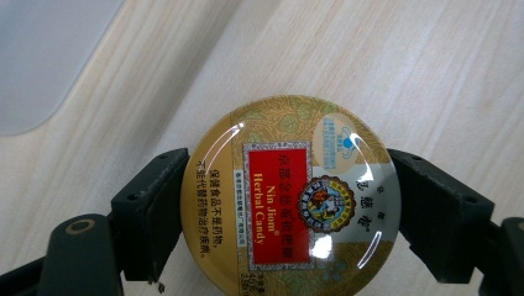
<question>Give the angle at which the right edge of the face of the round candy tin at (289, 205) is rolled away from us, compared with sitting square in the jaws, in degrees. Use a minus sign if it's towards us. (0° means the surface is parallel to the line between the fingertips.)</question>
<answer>-1</answer>
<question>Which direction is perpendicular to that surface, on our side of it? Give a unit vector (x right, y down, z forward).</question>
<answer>(-0.02, -0.05, -1.00)</answer>
